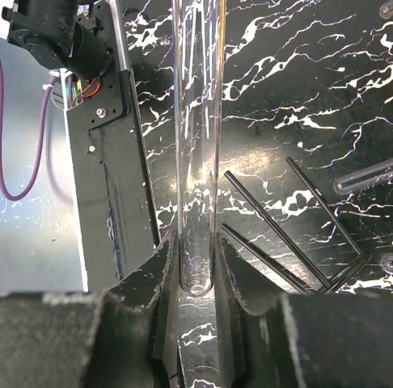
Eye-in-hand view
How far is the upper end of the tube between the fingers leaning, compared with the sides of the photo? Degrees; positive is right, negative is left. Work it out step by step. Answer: Ends: upper 197,0; lower 198,296
Result: 0
